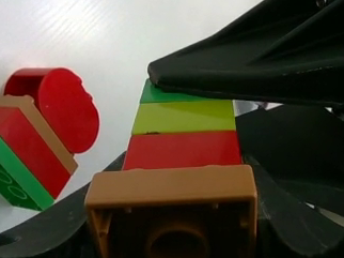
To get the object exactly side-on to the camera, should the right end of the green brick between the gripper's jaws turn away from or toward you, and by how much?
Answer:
Turn it 1° away from me.
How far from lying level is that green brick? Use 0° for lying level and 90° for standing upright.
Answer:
62°.
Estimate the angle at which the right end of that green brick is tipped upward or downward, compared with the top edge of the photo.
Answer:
2° upward.
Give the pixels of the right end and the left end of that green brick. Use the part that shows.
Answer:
x=234, y=115 and x=131, y=119
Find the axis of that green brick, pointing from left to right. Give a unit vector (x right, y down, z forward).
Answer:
x=1.00, y=-0.04, z=-0.04
